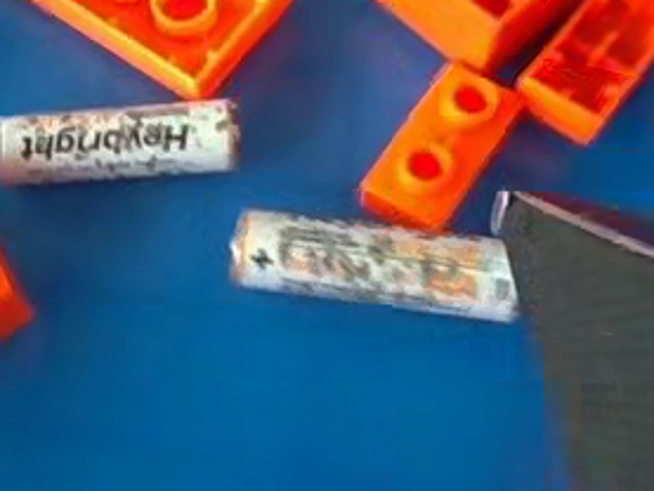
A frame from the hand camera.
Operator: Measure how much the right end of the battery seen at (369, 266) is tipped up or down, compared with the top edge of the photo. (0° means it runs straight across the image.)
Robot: down by 7 degrees
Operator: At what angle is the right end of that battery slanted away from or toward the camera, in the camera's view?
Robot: 0 degrees
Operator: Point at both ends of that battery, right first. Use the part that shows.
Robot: (519, 285) and (231, 248)
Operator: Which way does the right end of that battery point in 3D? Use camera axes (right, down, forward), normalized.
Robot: [0.99, 0.12, -0.04]
